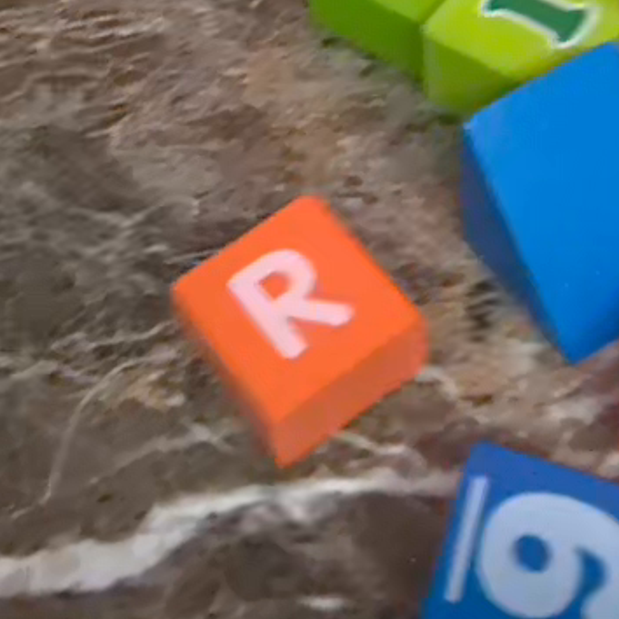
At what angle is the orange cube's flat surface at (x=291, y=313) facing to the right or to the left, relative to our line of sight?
Left by 7°.

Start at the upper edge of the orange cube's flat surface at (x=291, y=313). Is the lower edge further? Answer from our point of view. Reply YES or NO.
NO

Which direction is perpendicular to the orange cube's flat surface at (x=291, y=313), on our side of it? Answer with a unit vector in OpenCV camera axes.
(-0.09, -0.54, -0.84)

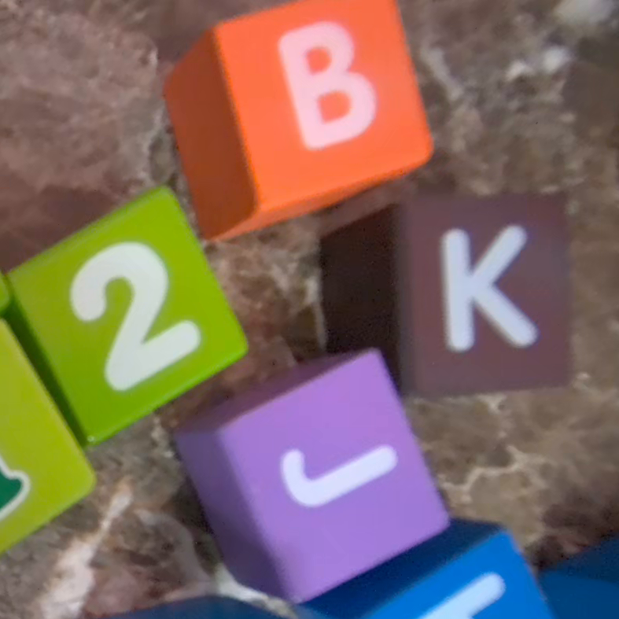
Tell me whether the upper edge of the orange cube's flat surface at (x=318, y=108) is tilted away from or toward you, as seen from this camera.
Away.

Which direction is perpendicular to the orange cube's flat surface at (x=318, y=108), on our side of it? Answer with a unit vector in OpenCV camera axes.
(0.63, -0.18, -0.76)

